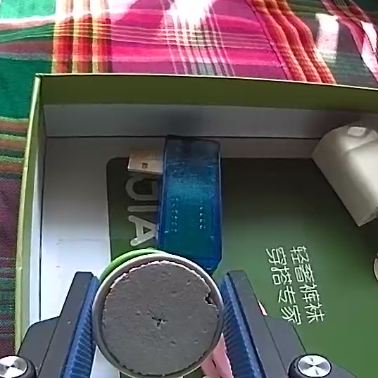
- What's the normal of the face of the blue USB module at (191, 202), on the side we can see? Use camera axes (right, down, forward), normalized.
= x=0.22, y=-0.51, z=-0.83
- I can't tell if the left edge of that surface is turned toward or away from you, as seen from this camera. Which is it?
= Toward.
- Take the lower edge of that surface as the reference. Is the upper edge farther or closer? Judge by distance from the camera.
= Farther.
